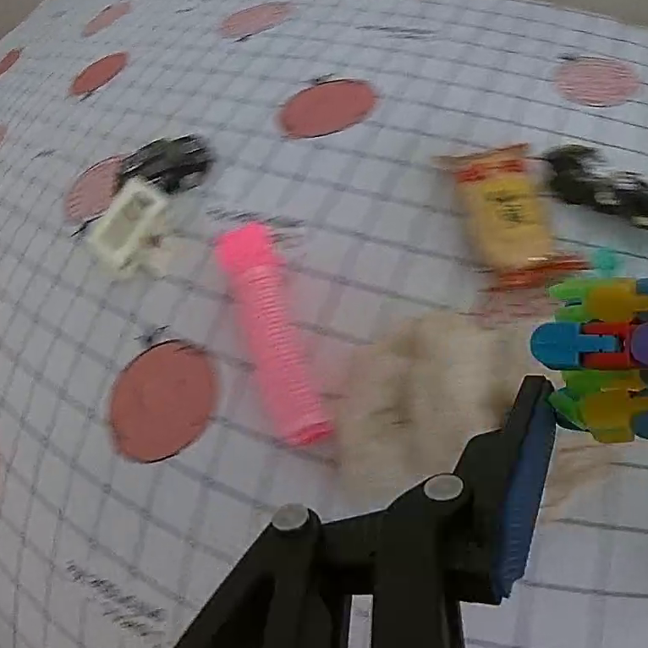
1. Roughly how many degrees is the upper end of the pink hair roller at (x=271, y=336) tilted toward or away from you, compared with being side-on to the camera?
away from me by 32°
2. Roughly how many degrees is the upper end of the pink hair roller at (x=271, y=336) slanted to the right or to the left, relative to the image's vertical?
to the left by 15°
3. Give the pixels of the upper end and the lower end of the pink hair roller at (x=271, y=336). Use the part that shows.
(x=246, y=224) and (x=306, y=444)
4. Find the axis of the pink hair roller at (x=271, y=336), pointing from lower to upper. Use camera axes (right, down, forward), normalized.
x=-0.29, y=-0.82, z=0.50
